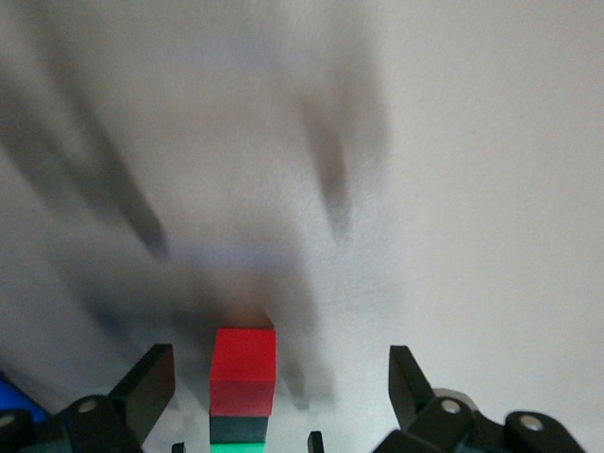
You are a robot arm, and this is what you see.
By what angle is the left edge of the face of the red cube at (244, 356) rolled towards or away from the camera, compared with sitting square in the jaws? 9° towards the camera
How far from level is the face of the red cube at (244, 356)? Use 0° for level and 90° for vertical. 84°
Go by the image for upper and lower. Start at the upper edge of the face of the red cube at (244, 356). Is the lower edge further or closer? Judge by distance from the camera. closer
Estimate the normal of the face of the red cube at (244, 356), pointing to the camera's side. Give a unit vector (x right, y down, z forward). [0.13, -0.89, -0.45]
